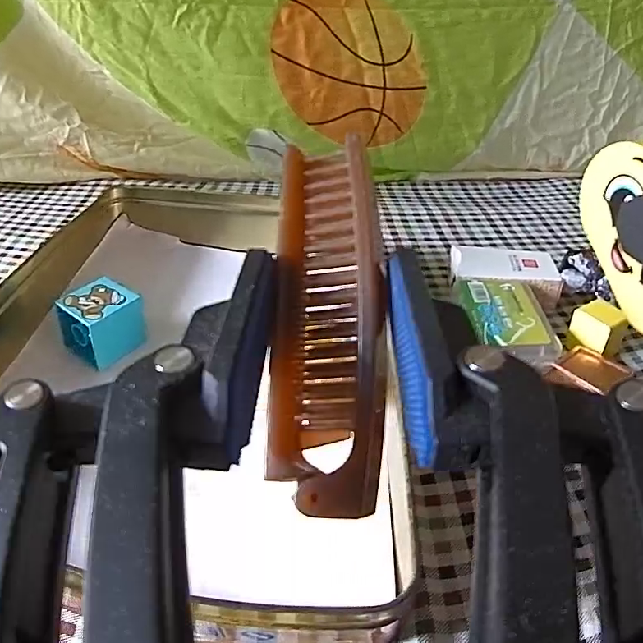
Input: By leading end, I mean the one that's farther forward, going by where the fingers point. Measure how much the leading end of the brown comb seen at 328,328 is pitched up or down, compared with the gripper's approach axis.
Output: up by 39 degrees
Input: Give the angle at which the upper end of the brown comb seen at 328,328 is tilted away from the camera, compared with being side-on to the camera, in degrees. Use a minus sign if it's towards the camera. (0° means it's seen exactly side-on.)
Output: 16
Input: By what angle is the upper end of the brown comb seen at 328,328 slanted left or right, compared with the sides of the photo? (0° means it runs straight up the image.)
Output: right by 1 degree
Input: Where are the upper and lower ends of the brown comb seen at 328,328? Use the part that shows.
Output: 331,135 and 325,518
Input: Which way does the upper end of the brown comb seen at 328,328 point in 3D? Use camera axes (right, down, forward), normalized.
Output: x=0.02, y=-0.97, z=0.25
